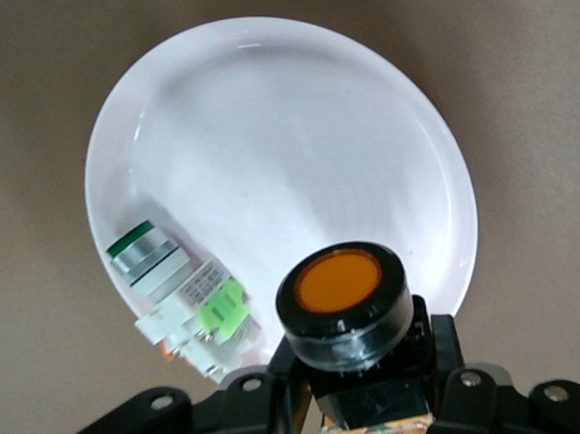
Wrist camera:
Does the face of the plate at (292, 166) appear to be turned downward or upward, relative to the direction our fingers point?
Down.
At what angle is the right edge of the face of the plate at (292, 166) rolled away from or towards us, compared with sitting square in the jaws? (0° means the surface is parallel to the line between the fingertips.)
Towards by 8 deg.
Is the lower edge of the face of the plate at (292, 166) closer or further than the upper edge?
Further.
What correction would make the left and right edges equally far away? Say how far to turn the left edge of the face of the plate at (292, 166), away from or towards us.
Turn it towards us by 20 deg.
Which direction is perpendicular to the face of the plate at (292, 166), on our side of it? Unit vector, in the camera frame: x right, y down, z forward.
[-0.33, 0.39, -0.86]
